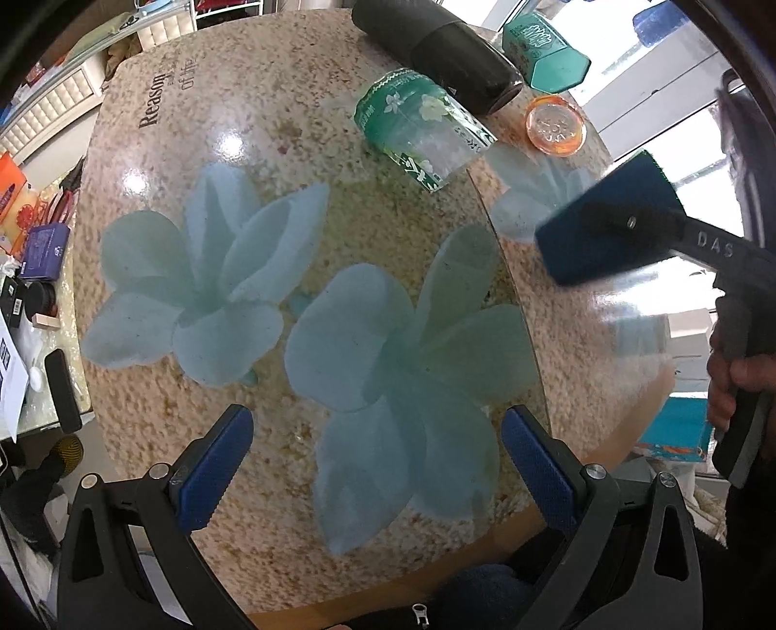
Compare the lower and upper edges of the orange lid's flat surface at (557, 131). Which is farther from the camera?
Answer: lower
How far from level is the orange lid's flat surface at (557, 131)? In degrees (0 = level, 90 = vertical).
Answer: 77 degrees
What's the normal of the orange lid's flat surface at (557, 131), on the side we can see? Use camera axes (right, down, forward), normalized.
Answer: x=-0.40, y=0.79, z=-0.46
